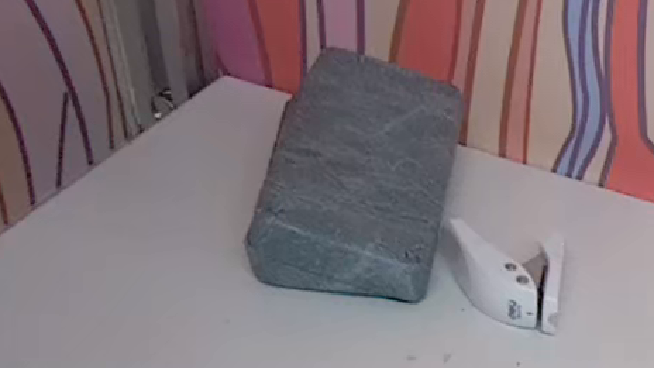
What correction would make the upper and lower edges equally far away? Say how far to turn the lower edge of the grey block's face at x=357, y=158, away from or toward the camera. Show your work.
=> Normal (right, down, forward): (0.15, -0.84, -0.52)
Result: Turn it away from the camera by 60°
